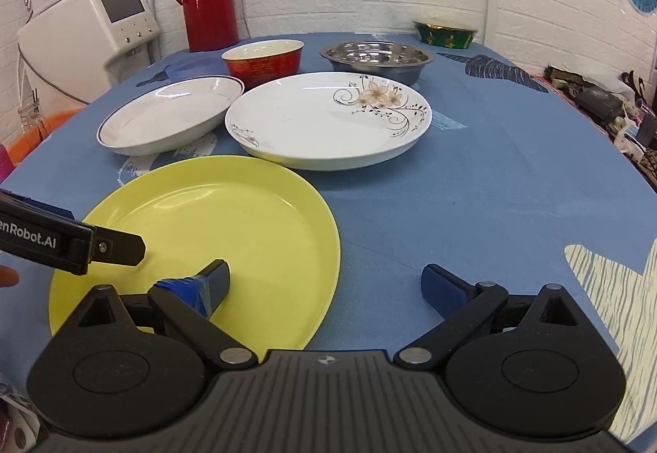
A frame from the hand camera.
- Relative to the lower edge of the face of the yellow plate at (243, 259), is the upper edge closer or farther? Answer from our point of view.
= Farther
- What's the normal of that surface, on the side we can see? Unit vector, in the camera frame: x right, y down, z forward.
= (-0.06, -0.68, -0.73)
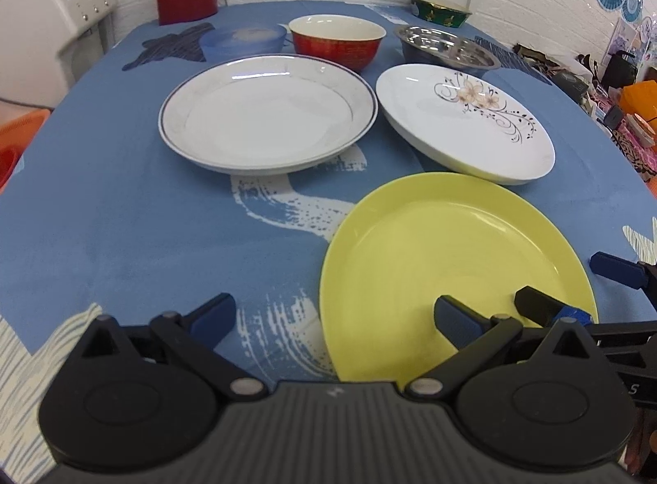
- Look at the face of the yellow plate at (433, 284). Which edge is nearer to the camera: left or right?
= Left
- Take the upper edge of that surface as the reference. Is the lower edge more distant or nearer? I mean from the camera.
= Nearer
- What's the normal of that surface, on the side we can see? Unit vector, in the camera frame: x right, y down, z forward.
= (0.07, -0.54, -0.84)
